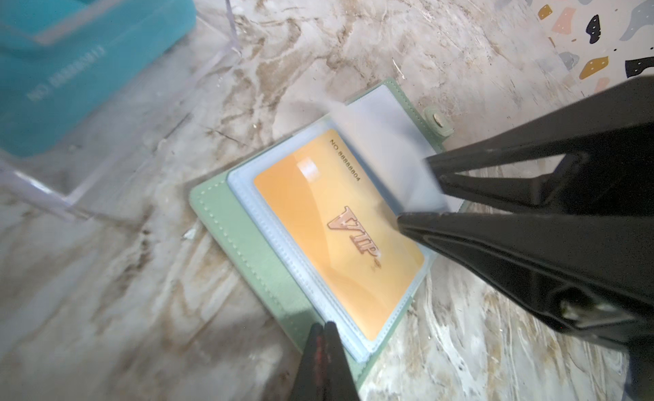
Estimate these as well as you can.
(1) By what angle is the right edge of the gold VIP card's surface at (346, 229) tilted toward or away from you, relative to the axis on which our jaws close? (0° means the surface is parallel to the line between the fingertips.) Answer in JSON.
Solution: {"direction": "away", "degrees": 24}
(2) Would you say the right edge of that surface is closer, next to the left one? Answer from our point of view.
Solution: no
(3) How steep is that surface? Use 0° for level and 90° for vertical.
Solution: 1 degree
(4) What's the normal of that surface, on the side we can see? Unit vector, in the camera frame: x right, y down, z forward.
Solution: x=0.43, y=-0.31, z=-0.85
